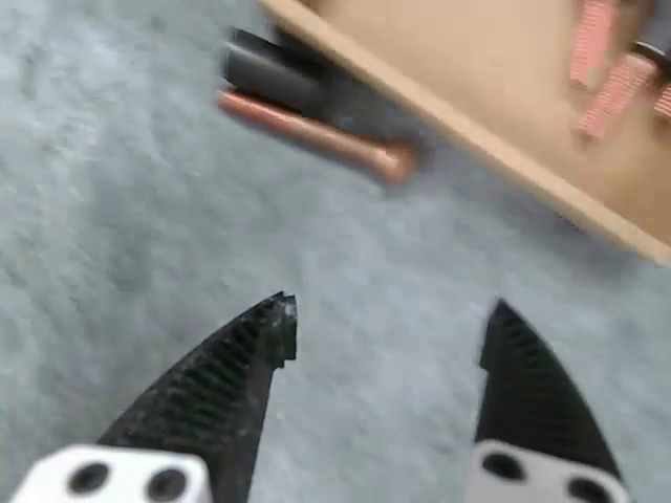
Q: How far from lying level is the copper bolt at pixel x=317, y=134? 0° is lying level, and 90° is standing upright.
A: 3 deg.
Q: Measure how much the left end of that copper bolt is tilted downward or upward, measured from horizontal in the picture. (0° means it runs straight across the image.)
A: 21 deg up.
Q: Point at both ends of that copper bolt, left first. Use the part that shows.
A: x=218, y=95 and x=412, y=171
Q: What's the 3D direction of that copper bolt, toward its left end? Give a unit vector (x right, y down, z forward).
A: (-0.93, -0.36, -0.05)
